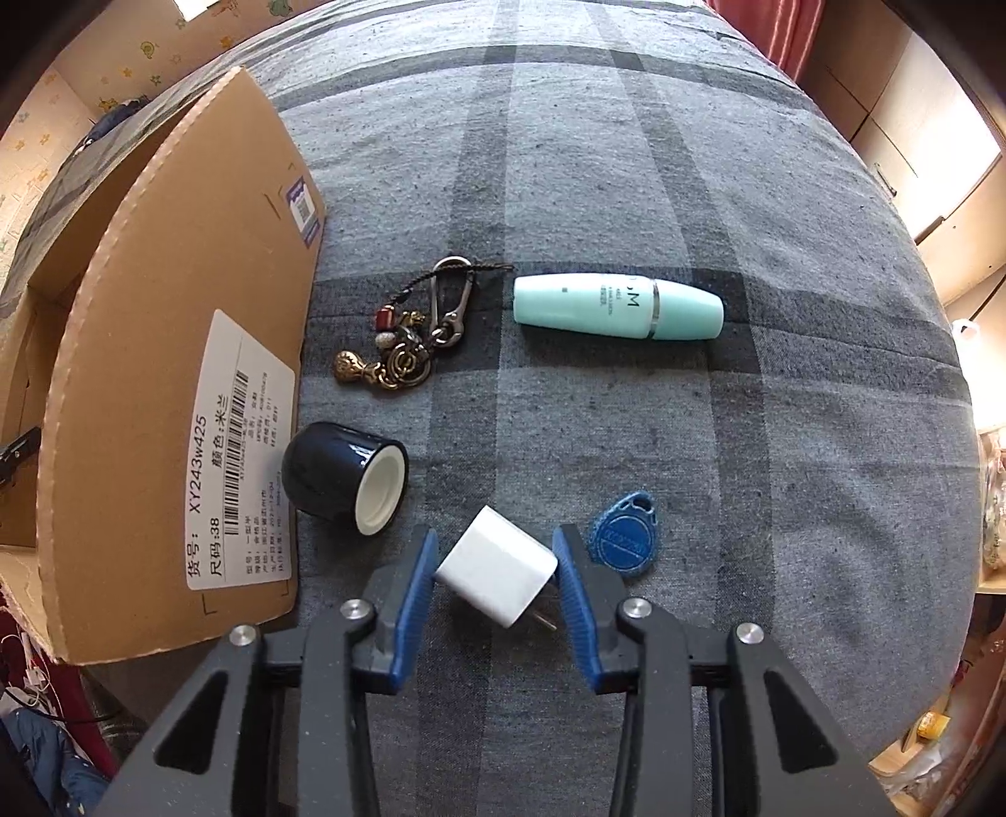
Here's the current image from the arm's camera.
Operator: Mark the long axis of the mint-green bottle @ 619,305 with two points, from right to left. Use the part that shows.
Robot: 723,320 and 513,298
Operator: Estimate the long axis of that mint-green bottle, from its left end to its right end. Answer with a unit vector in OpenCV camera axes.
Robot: (0.99, 0.07, -0.12)
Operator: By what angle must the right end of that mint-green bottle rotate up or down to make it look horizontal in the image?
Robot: turn it 6 deg up
